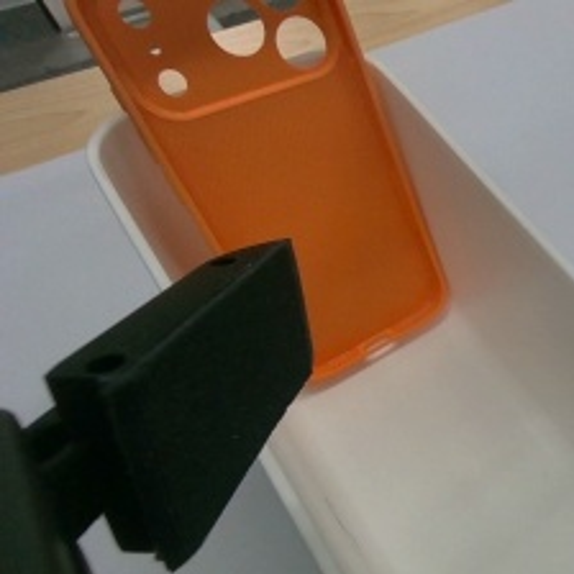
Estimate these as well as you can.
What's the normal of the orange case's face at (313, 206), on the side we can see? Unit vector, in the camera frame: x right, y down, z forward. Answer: x=0.18, y=0.32, z=-0.93
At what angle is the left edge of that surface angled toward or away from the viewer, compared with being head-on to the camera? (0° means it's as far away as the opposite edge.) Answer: Toward by 13 degrees.
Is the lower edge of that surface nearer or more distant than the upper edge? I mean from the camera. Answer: More distant.
